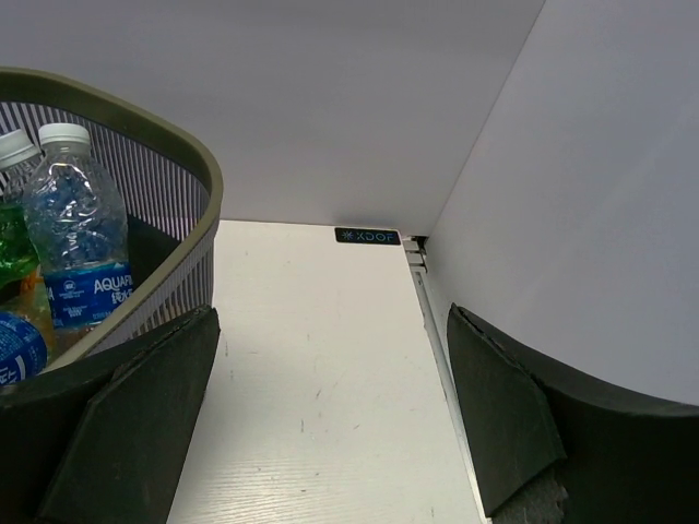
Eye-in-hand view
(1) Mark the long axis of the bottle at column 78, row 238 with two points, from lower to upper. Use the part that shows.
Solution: column 91, row 347 and column 64, row 123
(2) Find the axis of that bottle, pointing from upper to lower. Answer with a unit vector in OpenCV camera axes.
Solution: x=0.14, y=0.99, z=-0.04
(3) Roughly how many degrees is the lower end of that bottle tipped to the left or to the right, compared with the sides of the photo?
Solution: Right by 7 degrees.
